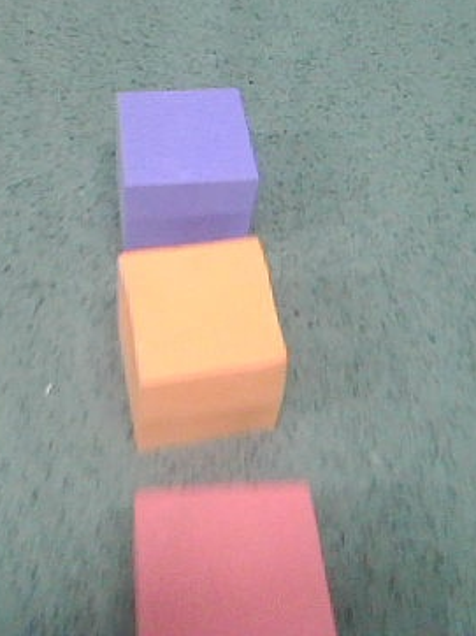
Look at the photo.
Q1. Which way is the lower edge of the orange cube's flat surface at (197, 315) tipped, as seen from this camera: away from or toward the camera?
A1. toward the camera

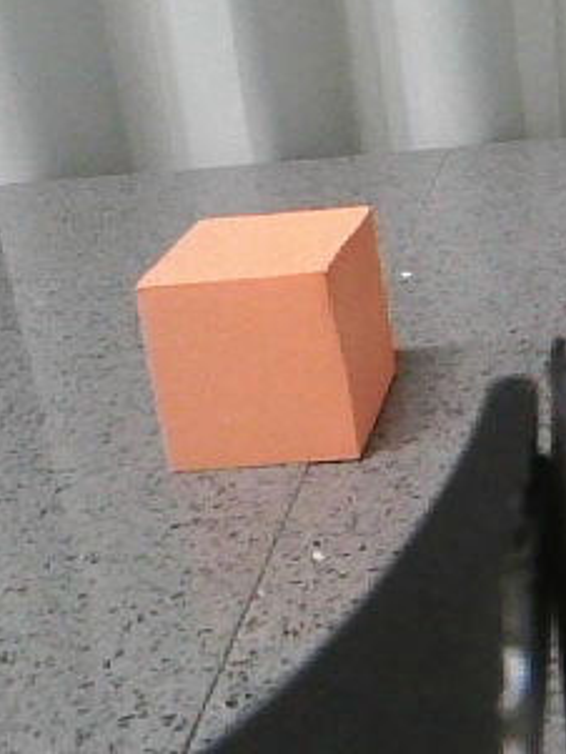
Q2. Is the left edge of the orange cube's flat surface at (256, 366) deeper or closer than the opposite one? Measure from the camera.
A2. deeper

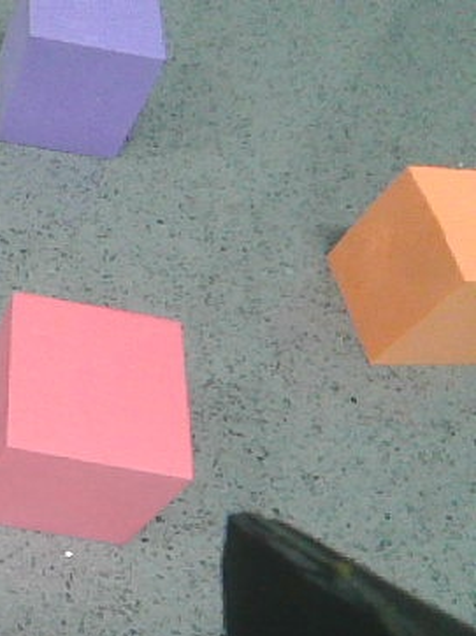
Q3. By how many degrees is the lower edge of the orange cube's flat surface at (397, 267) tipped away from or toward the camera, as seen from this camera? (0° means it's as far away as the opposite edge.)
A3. toward the camera by 2°

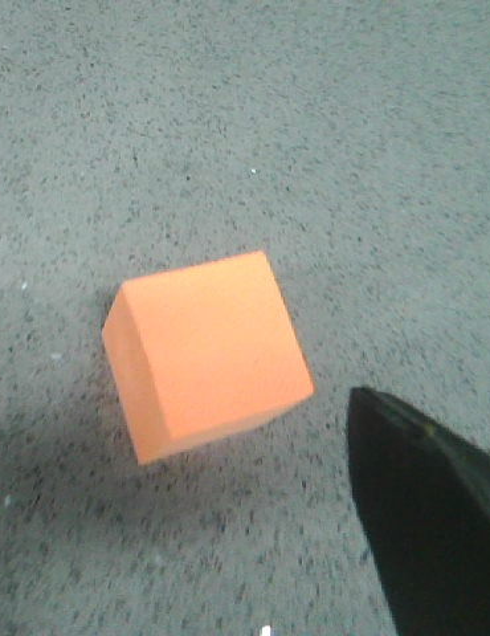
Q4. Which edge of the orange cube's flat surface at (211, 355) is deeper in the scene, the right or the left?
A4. the right edge

